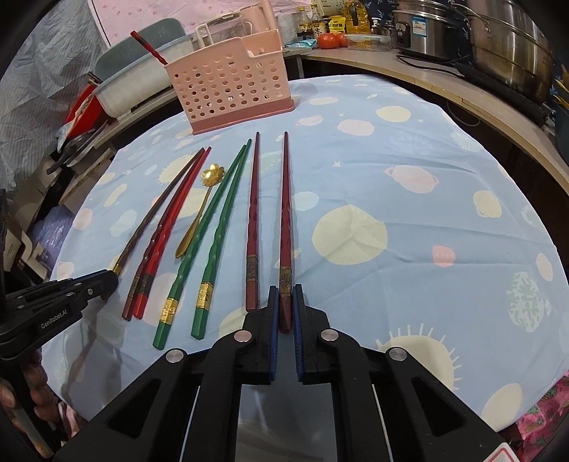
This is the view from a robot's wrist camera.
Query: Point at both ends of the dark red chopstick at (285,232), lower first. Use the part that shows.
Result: (285,332) and (286,132)
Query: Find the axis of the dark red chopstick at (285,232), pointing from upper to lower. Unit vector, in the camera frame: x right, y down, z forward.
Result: [-0.01, 0.76, -0.65]
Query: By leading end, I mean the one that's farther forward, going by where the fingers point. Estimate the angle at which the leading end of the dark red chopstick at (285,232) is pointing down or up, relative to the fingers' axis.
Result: Up by 37 degrees.
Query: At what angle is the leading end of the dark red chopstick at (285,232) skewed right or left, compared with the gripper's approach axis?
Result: 0 degrees.
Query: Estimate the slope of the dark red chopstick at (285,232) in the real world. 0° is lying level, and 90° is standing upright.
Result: 2 degrees.
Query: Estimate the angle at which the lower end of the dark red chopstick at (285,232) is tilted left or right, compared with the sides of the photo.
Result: 0 degrees.
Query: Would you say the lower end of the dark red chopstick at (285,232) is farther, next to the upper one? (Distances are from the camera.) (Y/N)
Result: N
